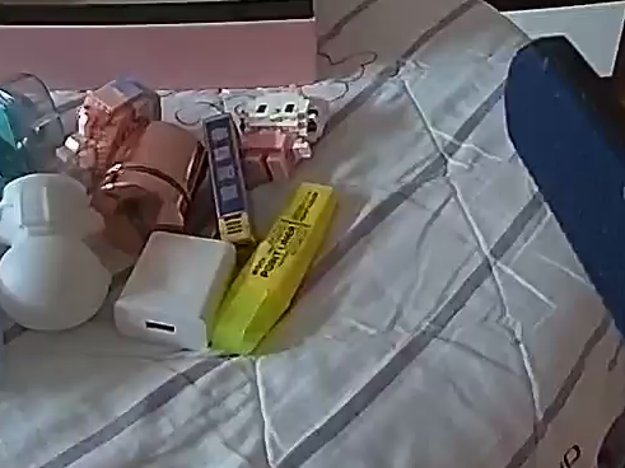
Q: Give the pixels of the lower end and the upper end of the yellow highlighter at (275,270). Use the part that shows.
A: (221,354) and (326,183)
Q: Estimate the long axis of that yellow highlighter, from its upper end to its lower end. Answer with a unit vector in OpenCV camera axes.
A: [-0.35, 0.66, -0.66]
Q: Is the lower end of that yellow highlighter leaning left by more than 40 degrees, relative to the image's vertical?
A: no
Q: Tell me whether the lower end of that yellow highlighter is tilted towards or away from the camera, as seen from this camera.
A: towards
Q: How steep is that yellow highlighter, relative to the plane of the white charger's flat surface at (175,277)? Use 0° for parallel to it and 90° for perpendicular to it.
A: 1 degree
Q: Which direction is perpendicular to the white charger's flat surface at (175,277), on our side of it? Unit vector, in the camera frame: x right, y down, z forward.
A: [-0.01, -0.72, -0.69]
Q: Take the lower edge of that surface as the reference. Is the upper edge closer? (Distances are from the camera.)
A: no
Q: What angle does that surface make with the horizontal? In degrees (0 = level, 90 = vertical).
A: 5 degrees
